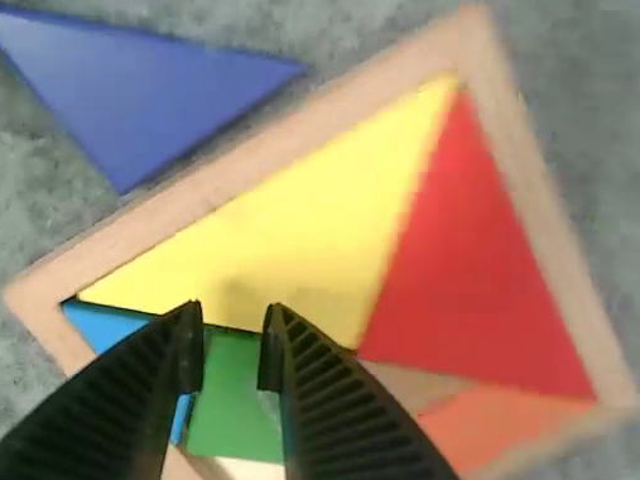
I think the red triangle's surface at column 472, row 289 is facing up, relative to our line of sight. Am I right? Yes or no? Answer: no
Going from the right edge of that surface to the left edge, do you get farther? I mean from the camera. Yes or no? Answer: no
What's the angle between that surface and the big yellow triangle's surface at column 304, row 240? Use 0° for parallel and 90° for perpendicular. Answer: 1°
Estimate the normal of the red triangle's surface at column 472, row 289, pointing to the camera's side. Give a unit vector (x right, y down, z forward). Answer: (0.18, 0.35, -0.92)
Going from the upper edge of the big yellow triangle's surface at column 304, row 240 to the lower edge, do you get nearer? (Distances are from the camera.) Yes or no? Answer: no
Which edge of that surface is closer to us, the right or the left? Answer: the left edge
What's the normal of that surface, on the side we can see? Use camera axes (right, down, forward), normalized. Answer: (0.17, 0.35, -0.92)
